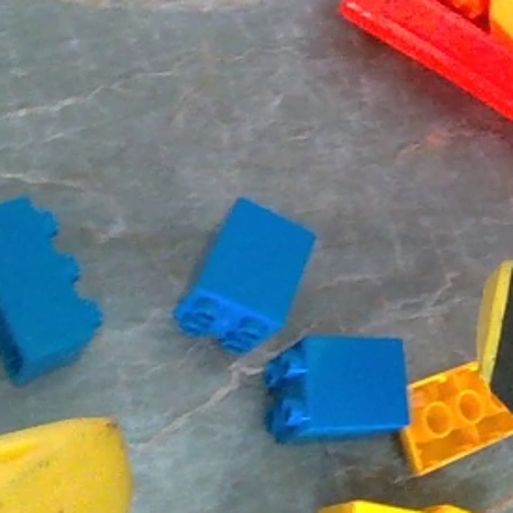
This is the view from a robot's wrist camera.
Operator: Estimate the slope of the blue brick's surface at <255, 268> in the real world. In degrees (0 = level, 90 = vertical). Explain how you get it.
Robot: Normal (right, down, forward): x=0.31, y=-0.35, z=-0.88
Up: x=0.33, y=-0.34, z=-0.88
Result: 1°
